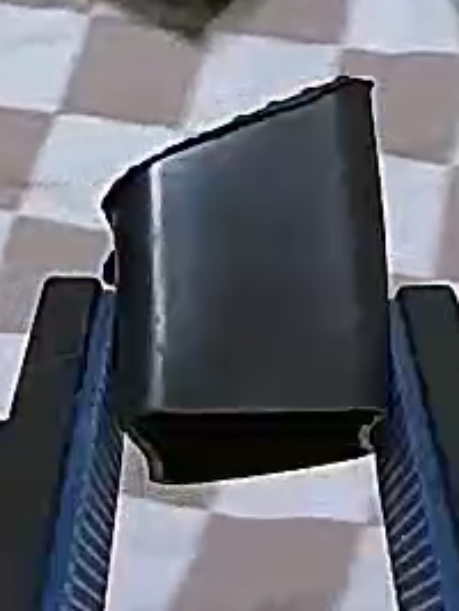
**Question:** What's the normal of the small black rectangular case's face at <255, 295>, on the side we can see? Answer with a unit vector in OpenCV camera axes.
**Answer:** (-0.07, -0.36, -0.93)

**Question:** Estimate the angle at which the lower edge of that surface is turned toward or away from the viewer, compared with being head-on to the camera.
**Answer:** toward by 22°

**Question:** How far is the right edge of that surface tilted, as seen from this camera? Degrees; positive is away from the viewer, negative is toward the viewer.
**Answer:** -3

